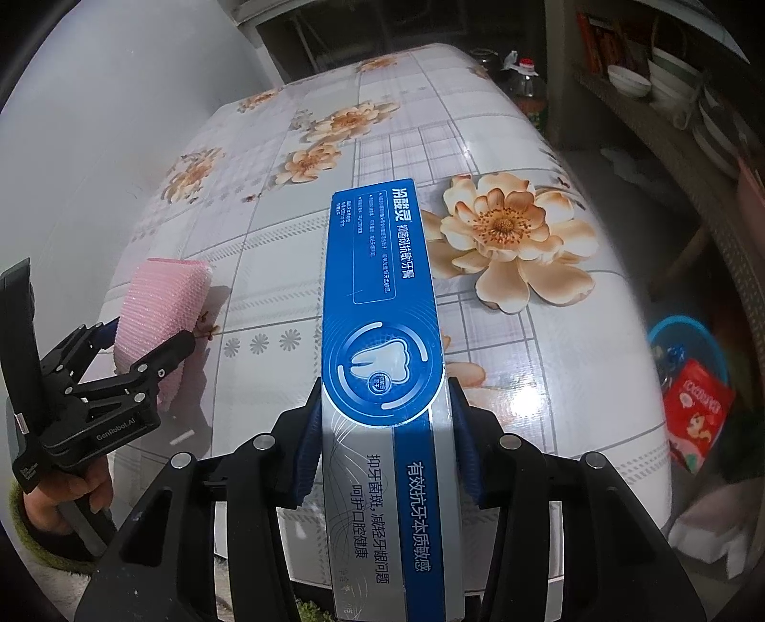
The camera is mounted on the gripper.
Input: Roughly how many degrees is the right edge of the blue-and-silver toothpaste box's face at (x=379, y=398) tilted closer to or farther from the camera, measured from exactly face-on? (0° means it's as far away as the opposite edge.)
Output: 12 degrees closer to the camera
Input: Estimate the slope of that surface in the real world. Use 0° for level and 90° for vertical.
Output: 4 degrees
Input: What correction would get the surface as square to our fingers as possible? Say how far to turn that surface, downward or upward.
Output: turn it 40 degrees downward
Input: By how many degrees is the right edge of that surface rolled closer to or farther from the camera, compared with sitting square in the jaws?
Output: 10 degrees closer to the camera
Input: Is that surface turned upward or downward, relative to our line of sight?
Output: upward
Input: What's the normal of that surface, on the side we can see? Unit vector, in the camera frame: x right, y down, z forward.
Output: (-0.20, -0.43, -0.88)
